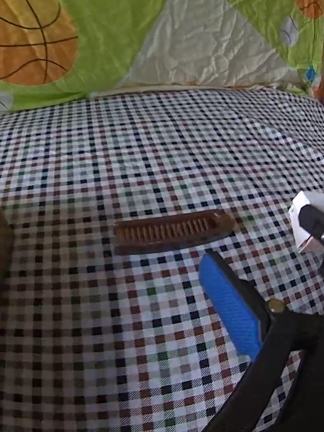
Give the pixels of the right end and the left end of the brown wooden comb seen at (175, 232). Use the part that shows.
(235, 221) and (114, 240)
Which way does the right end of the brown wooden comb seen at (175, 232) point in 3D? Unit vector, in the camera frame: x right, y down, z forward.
[0.96, -0.13, 0.24]
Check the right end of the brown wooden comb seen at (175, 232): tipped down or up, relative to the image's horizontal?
up
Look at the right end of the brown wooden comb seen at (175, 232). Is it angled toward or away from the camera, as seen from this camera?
away
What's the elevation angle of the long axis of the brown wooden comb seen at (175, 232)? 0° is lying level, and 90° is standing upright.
0°
